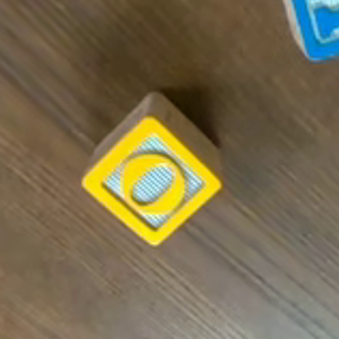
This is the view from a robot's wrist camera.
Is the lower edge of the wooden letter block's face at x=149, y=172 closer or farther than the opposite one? farther
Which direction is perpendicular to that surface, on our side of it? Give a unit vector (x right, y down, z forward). [-0.06, 0.34, -0.94]
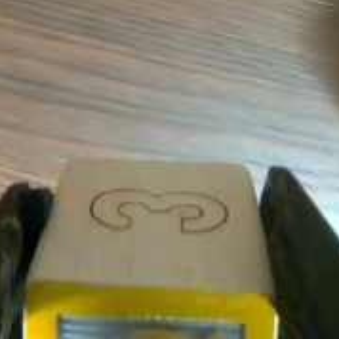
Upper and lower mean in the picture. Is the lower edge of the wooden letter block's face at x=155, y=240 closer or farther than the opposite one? closer
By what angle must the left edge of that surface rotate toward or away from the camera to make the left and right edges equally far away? turn it away from the camera by 2 deg
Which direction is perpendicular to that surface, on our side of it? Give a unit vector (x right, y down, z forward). [0.03, -0.80, -0.60]
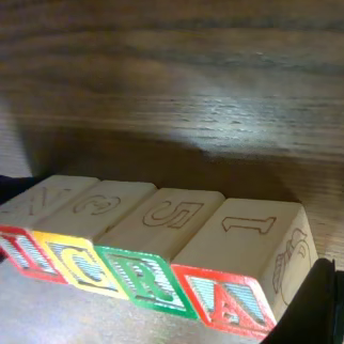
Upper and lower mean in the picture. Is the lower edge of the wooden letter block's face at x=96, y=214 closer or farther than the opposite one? closer
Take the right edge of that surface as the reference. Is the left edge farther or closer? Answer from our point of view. farther
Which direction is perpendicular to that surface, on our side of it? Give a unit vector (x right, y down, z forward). [-0.32, -0.83, -0.45]
